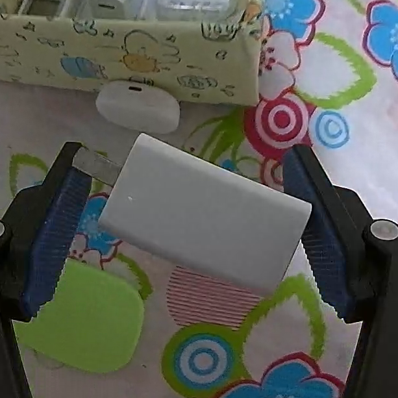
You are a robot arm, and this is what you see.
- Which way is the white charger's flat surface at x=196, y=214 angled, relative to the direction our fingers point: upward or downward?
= Upward.
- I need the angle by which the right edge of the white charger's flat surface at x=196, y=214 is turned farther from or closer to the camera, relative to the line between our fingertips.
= Closer to the camera by 1 deg.
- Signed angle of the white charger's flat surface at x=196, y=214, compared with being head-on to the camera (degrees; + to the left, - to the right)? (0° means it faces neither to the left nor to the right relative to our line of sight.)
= -1
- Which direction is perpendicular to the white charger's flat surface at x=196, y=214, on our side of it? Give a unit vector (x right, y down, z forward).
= [0.02, -0.02, -1.00]
